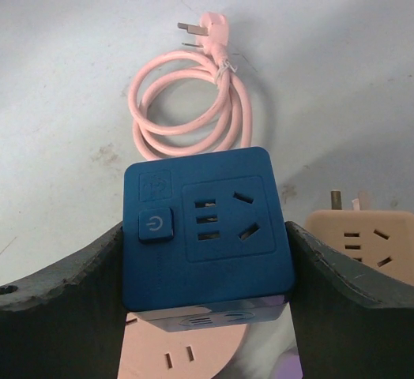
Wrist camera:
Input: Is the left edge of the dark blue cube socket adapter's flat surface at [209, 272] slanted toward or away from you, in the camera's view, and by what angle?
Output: Away by 6 degrees.
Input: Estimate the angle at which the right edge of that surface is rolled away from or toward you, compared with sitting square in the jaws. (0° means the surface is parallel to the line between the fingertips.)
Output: Toward by 5 degrees.
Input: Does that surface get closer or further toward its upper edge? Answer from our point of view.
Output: Further.
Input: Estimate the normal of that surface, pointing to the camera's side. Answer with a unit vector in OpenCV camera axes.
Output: x=-0.11, y=-0.46, z=-0.88
